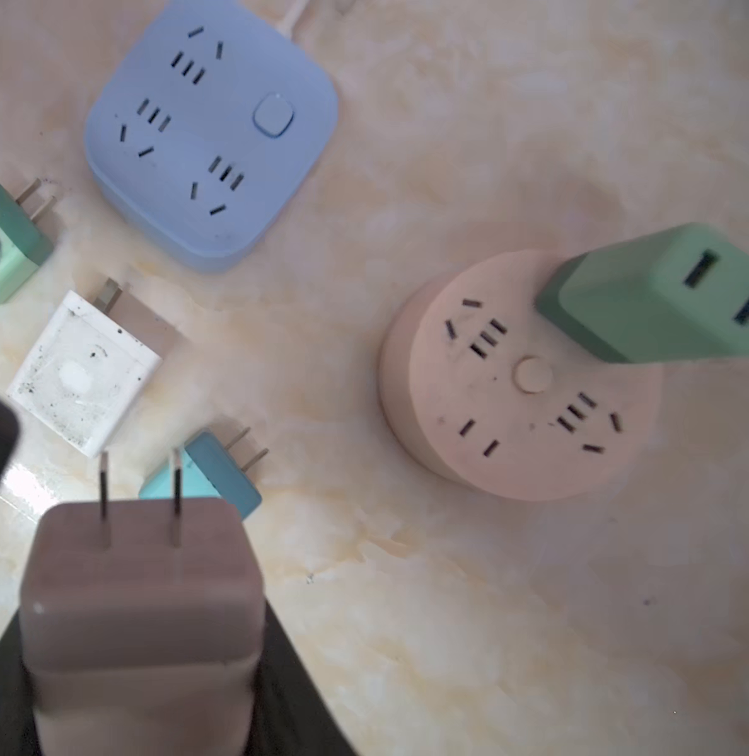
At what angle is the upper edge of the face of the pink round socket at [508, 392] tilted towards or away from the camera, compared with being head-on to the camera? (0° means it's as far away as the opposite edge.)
towards by 1°
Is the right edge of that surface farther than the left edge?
yep
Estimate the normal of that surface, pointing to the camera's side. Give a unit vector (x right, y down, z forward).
x=0.40, y=0.00, z=-0.92
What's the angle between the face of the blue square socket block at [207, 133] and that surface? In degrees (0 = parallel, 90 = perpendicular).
1°
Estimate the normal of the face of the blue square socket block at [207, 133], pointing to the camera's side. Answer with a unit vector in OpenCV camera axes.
x=0.40, y=-0.02, z=-0.92
